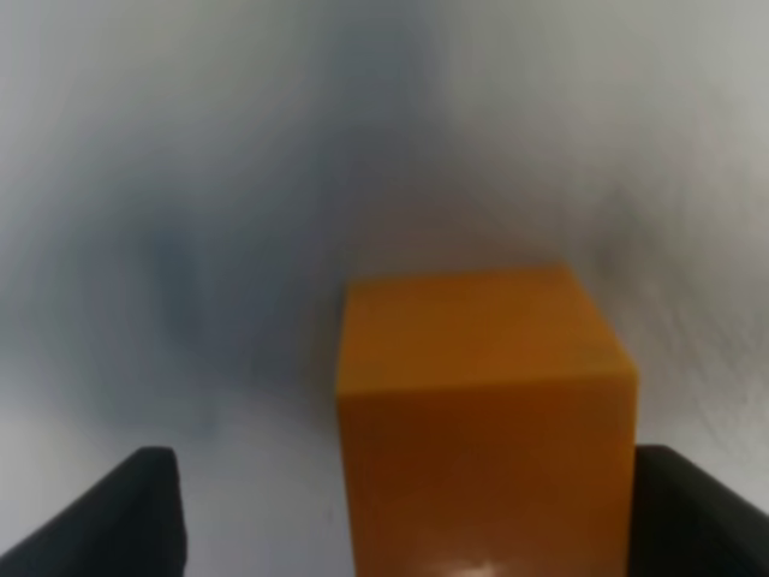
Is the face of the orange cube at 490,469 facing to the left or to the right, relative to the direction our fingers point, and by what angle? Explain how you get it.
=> Normal (right, down, forward): x=0.00, y=0.33, z=-0.94
Fingers: x=0.00, y=-0.39, z=0.92
Result: 0°.
